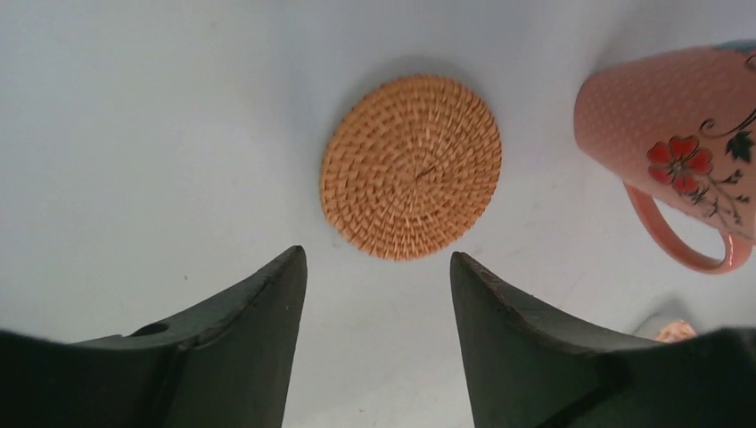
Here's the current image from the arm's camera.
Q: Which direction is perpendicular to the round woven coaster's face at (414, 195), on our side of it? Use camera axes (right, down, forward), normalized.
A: (0.34, 0.40, -0.85)
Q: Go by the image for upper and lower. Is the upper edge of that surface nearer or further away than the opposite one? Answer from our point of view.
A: nearer
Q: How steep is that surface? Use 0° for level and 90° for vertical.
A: 1 degree
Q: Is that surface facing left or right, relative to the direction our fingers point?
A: right
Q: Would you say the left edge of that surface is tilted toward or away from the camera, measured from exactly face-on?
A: toward
